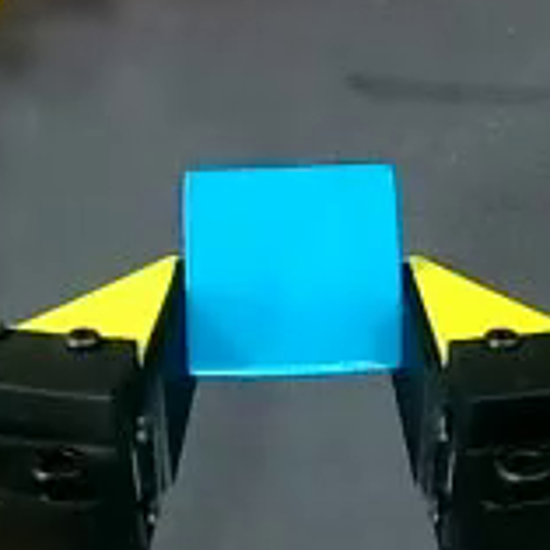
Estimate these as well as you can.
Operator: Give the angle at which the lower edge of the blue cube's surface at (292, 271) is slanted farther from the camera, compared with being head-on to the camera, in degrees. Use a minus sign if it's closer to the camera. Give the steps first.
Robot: Normal (right, down, forward): [-0.01, -0.08, -1.00]
Result: -5
